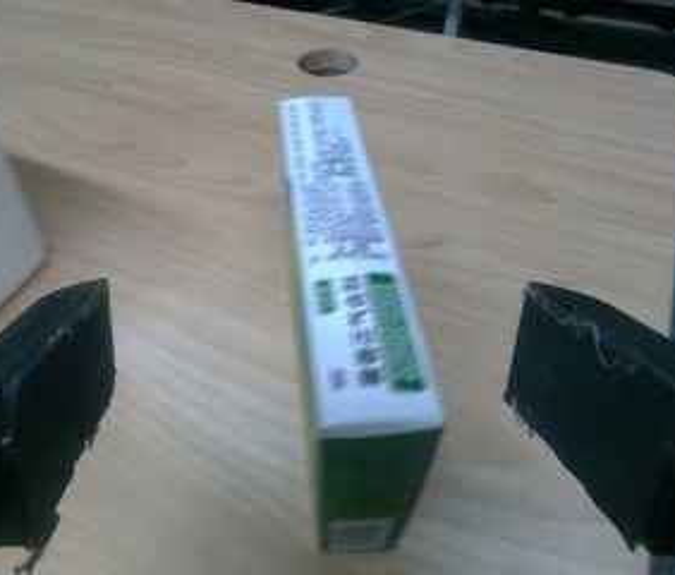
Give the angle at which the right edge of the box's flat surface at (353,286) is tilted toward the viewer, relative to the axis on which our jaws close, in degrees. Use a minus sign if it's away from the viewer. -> 4
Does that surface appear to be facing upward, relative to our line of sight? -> yes
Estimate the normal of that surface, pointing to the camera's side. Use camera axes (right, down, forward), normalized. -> x=0.05, y=-0.65, z=-0.76
